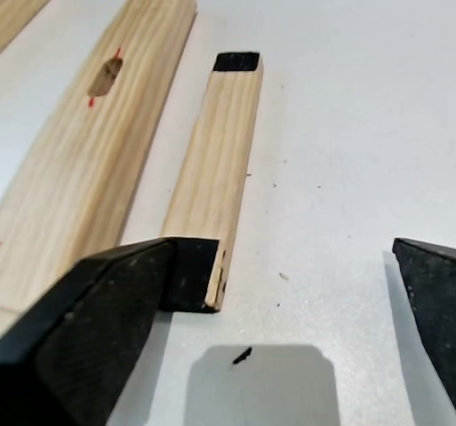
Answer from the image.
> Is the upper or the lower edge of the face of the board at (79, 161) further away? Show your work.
Normal (right, down, forward): x=-0.22, y=-0.48, z=-0.85
Result: The upper edge.
